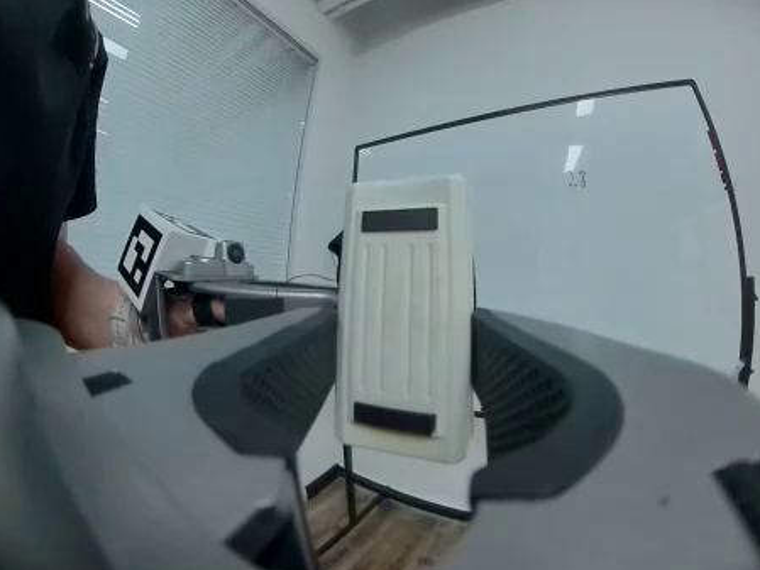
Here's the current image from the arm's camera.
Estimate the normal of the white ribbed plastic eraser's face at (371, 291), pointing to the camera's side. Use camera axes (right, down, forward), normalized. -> (-0.42, 0.05, -0.90)
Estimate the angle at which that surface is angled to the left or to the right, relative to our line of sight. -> 27° left
